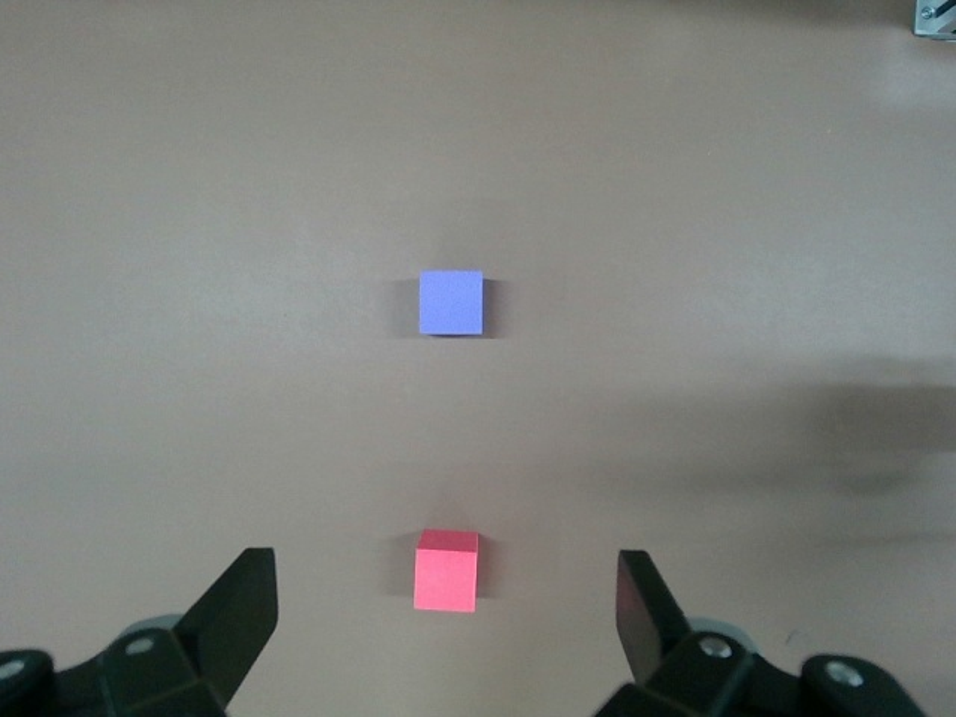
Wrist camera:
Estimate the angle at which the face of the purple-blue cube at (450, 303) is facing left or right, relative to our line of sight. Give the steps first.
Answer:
Normal (right, down, forward): [0.06, 0.06, -1.00]
Result: right by 1°
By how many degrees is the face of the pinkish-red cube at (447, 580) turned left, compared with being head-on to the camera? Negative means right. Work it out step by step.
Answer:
Normal (right, down, forward): [0.00, 0.04, -1.00]
Result: 3
